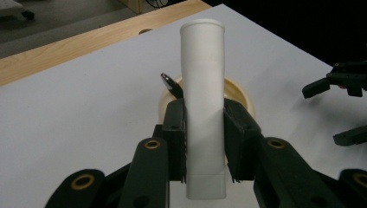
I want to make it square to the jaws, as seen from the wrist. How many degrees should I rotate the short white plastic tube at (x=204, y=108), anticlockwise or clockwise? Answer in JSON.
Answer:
{"turn": "clockwise", "degrees": 1}
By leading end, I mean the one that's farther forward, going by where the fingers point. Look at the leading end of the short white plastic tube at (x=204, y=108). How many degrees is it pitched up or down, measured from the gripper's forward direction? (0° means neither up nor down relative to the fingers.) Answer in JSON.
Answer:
{"direction": "up", "degrees": 65}
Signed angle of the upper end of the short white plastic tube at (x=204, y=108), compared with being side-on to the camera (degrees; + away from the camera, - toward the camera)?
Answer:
7
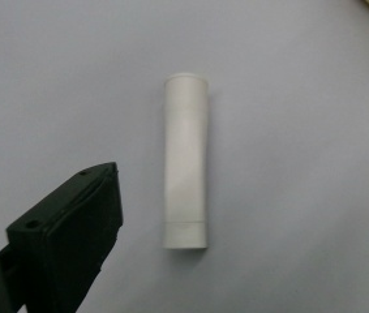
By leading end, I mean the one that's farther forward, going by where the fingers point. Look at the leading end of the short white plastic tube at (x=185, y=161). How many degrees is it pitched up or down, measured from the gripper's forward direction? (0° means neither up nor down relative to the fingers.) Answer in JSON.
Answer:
{"direction": "up", "degrees": 55}
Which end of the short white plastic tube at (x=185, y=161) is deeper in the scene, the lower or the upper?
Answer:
upper
